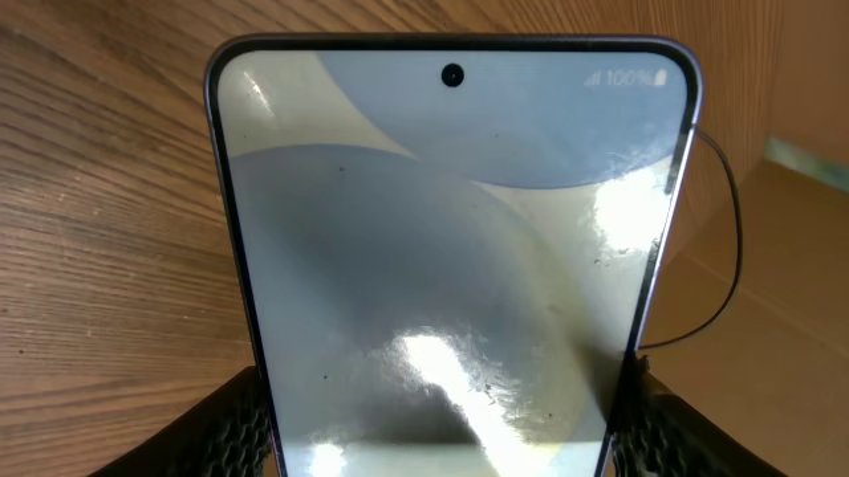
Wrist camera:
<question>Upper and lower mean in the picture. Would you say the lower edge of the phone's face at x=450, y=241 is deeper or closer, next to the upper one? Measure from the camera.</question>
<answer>Deeper</answer>
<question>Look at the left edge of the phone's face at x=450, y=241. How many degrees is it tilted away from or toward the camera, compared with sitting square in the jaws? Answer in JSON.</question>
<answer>{"direction": "away", "degrees": 1}</answer>
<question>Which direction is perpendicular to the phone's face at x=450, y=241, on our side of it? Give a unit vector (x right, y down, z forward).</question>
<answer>[-0.01, 0.39, -0.92]</answer>
